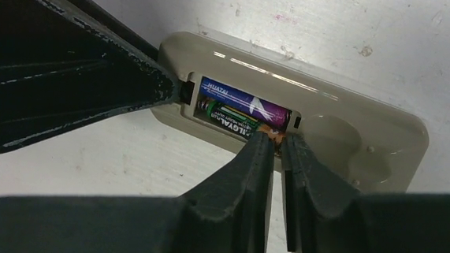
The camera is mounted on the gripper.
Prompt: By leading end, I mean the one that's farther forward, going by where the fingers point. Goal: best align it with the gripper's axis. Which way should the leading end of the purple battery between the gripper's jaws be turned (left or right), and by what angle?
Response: turn it right by 67 degrees

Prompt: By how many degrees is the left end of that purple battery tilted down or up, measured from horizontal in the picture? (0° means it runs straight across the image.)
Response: up by 24 degrees

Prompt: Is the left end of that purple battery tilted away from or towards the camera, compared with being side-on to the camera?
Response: away from the camera

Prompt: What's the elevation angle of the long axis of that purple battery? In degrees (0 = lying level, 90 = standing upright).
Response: 0 degrees

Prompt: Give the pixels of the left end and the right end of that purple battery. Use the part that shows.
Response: (x=200, y=83) and (x=288, y=121)

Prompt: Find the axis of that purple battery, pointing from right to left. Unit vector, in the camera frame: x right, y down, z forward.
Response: x=-0.88, y=-0.41, z=0.26

